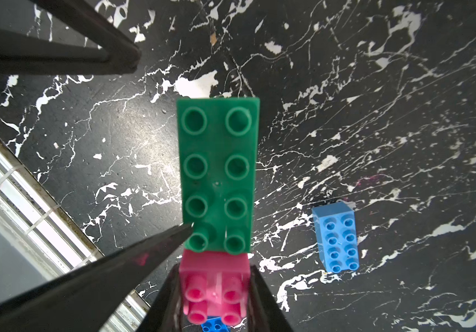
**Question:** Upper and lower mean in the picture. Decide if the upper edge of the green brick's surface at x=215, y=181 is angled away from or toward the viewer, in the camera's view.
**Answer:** Toward.

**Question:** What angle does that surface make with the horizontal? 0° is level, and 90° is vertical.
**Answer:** 1°.

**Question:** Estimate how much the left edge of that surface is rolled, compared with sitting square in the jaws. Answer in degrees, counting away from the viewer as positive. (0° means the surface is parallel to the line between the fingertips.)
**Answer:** 4

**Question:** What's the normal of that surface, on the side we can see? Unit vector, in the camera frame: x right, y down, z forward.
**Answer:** (0.03, 0.27, -0.96)

